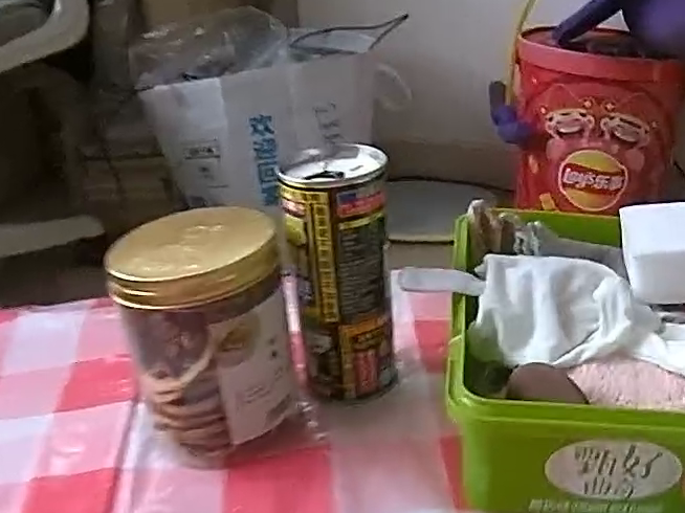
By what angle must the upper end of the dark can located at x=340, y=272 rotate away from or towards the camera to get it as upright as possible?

0°

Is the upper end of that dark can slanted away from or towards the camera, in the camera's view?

towards

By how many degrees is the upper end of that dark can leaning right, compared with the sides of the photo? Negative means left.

-6

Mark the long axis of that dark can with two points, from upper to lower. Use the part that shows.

x=327, y=146 and x=355, y=400

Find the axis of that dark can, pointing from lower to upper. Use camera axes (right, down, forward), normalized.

(-0.10, -0.90, -0.43)

